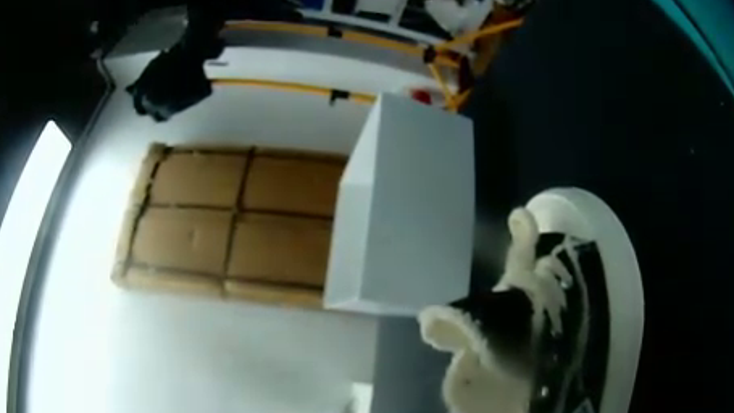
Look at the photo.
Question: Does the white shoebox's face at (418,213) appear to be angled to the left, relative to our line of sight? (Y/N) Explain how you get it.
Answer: Normal (right, down, forward): (0.24, -0.30, -0.92)
Result: N

